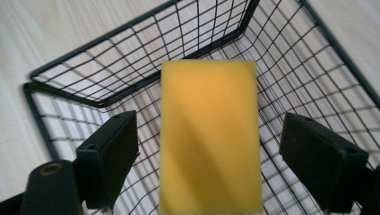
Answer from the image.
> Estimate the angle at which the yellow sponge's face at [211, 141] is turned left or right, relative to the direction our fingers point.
left by 1 deg
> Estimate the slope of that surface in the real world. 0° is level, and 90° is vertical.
1 deg
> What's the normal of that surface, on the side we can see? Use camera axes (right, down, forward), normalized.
(-0.01, -0.17, -0.99)
